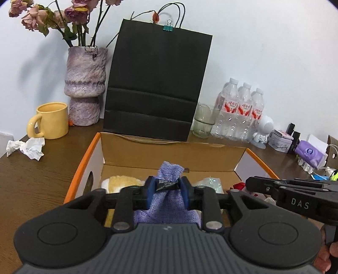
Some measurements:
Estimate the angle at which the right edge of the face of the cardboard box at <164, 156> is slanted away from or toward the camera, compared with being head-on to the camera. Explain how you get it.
Normal (right, down, forward): x=0.17, y=0.42, z=-0.89
Result: 10 degrees away from the camera
